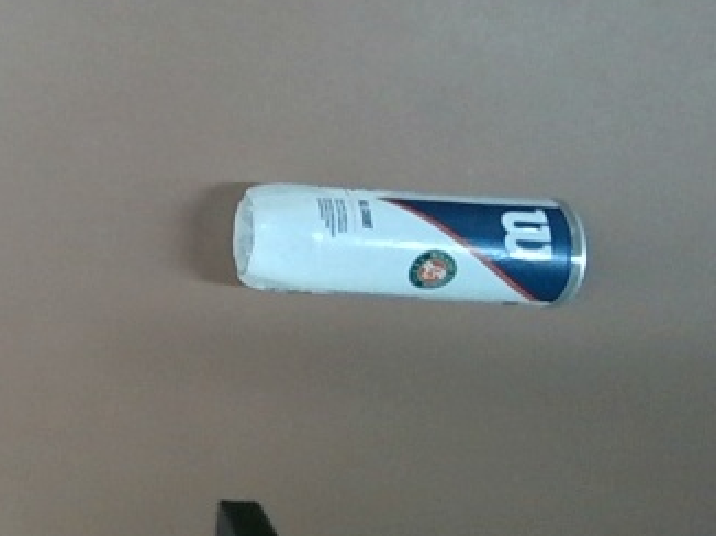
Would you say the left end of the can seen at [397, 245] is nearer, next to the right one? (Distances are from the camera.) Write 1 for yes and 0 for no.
1
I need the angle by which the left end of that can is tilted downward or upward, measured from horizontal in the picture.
Upward by 4°
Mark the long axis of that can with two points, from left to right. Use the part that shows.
[234, 234] and [585, 258]
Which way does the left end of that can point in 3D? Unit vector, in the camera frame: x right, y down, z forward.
x=-0.95, y=-0.06, z=-0.32
